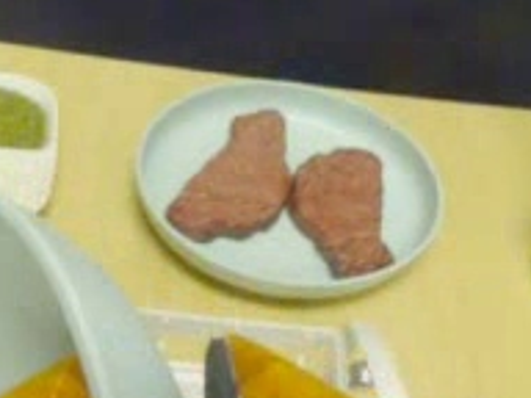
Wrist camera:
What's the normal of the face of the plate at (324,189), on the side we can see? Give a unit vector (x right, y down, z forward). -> x=0.18, y=-0.69, z=-0.70
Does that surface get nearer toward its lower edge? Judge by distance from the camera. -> yep
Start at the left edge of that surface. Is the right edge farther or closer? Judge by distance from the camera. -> farther
